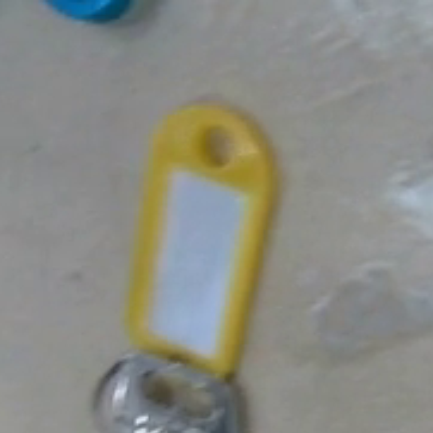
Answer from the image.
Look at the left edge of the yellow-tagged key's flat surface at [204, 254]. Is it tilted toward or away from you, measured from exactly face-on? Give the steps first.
Normal (right, down, forward): [-0.62, -0.04, -0.78]
Result: Away.
